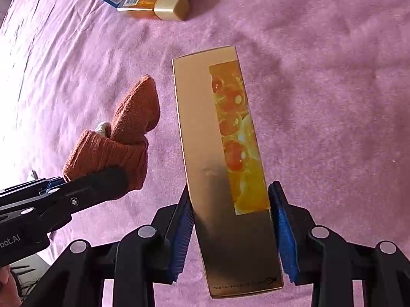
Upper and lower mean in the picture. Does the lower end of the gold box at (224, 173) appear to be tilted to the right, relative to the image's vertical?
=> Yes.
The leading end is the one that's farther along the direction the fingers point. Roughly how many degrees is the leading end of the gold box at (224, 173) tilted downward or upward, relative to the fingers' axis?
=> 62 degrees upward.
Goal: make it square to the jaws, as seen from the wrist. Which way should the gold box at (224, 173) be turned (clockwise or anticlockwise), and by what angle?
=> Turn it 13 degrees clockwise.
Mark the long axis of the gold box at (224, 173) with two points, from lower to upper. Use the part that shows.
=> (249, 295) and (202, 50)
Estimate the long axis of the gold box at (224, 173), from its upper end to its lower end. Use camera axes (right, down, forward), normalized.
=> x=0.17, y=0.97, z=-0.15
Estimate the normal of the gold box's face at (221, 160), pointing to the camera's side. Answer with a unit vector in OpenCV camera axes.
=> x=-0.26, y=-0.11, z=-0.96
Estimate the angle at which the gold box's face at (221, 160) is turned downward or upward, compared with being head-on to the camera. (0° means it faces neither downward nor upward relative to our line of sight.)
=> 5 degrees upward.
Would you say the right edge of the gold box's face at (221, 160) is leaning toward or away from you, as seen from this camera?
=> Toward me.
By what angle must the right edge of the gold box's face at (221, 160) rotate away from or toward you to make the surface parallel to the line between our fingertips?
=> Turn it 9 degrees away from me.
